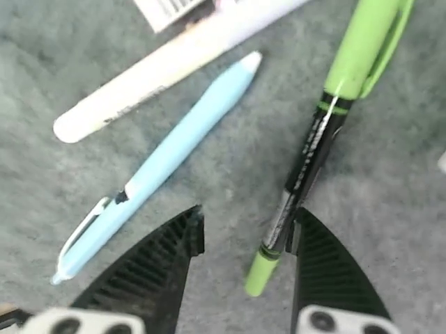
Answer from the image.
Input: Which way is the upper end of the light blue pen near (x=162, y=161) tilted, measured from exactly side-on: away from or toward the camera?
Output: toward
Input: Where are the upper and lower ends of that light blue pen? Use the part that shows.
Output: (x=261, y=55) and (x=49, y=282)
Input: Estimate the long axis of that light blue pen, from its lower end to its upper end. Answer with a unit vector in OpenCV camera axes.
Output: x=0.67, y=-0.64, z=-0.37
